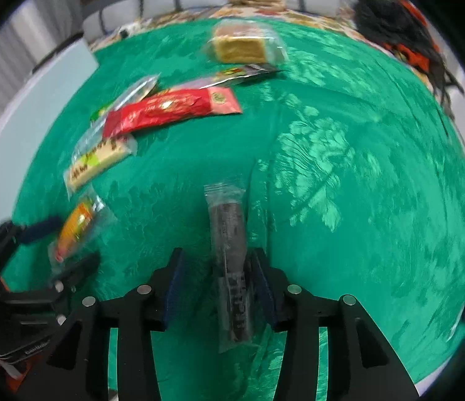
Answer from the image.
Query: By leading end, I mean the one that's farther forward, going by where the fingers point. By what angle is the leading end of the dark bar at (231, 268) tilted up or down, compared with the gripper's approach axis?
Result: 57 degrees up.
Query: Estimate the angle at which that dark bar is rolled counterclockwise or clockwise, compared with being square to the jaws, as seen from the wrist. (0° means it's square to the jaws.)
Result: 6 degrees counterclockwise.
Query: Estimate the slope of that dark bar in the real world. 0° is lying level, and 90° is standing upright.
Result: 3 degrees.
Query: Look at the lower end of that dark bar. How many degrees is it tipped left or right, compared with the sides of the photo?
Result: 5 degrees right.
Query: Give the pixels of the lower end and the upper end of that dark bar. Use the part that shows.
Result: (238, 351) and (223, 183)
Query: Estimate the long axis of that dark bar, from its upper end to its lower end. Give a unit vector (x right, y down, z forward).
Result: [0.11, 0.94, -0.33]
